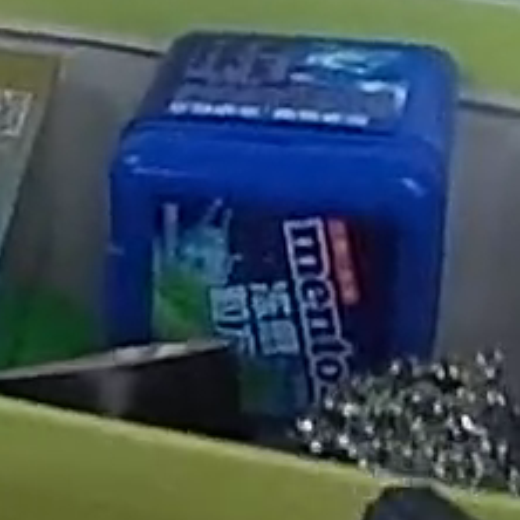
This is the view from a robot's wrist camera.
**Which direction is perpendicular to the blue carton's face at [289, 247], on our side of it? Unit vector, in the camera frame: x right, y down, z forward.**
x=-0.08, y=0.32, z=-0.95

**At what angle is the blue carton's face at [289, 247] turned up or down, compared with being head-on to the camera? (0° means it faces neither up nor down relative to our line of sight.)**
Down by 18 degrees.

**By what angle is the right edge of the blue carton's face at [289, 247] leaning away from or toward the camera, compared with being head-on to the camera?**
Toward by 4 degrees.

